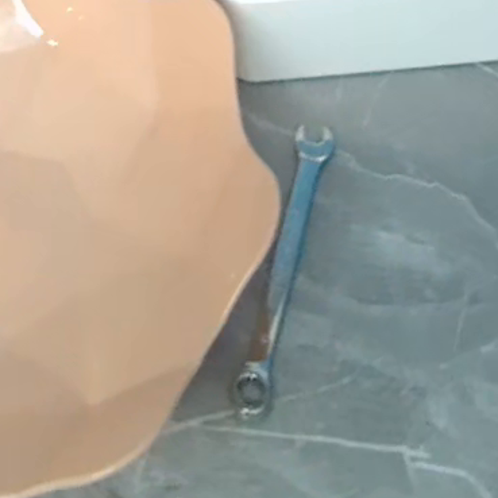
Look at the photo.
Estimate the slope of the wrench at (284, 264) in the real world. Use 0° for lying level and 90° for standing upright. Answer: 0°
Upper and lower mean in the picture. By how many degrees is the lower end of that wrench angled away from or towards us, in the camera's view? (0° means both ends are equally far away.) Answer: Towards us by 29°
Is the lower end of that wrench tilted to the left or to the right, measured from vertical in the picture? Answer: To the left
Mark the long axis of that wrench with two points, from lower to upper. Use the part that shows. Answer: (245, 419) and (320, 125)
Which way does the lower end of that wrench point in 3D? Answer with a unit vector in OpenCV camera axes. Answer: x=-0.32, y=0.82, z=-0.47
